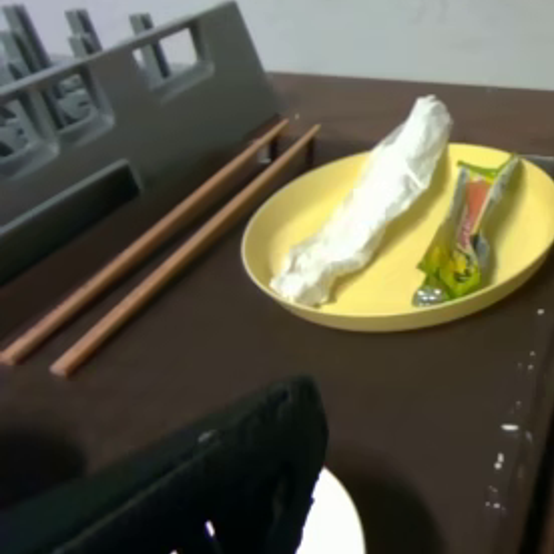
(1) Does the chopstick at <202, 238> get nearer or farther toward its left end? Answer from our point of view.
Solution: nearer
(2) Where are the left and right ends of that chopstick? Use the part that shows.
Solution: <56, 374> and <320, 127>
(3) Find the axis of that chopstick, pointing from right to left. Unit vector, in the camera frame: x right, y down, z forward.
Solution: x=-0.47, y=0.64, z=-0.61
